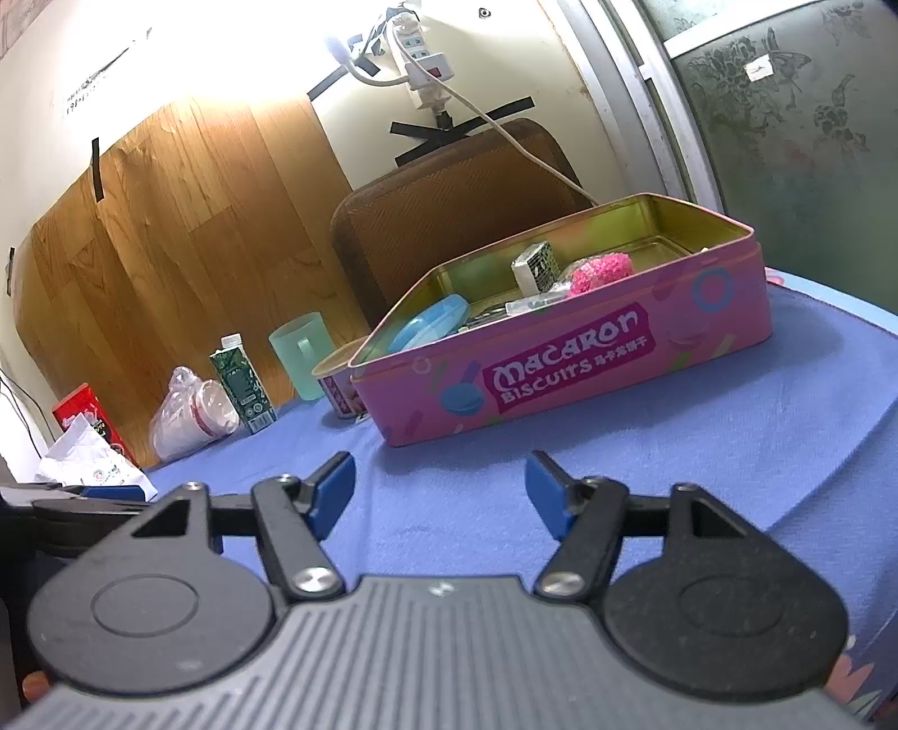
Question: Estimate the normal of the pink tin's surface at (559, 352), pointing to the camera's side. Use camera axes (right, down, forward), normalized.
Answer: [-0.18, 0.48, -0.86]

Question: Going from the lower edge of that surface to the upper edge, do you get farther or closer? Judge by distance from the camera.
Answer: closer

